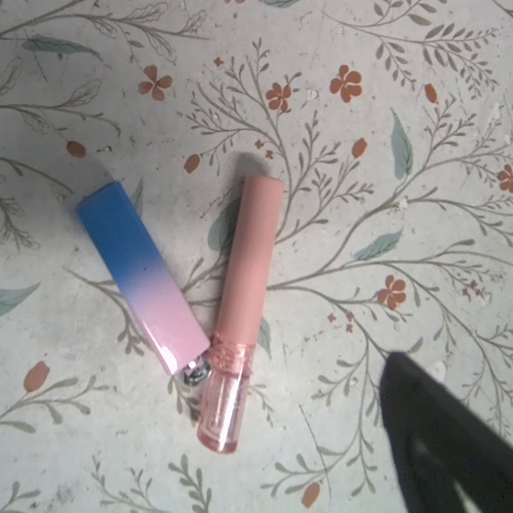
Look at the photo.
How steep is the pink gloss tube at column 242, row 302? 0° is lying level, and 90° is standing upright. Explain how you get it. Ends: upper column 265, row 176; lower column 214, row 451
Axis, lower to upper (right, down, forward): x=0.22, y=-0.97, z=-0.14
Up: x=0.41, y=0.20, z=-0.89
Result: 1 degree
